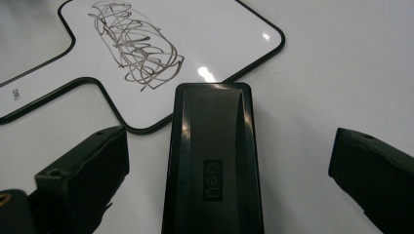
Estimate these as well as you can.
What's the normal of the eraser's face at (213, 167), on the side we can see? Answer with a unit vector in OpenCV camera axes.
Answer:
x=-0.04, y=-0.46, z=-0.89
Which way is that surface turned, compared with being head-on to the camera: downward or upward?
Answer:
upward
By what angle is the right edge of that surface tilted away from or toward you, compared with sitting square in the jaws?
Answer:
3° toward me
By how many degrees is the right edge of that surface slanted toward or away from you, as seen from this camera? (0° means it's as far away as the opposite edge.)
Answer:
1° toward me
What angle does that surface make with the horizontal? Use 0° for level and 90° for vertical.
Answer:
0°
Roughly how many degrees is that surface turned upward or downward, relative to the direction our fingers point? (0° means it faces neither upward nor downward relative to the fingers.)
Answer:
45° upward
